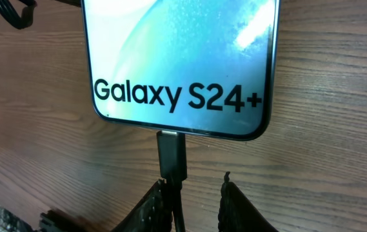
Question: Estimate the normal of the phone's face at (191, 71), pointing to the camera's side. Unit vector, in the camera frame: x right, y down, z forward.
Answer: (-0.39, 0.23, -0.89)

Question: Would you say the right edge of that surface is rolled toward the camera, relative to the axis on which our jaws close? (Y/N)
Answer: Y

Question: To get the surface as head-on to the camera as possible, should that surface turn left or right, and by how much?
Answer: turn it right by 21°

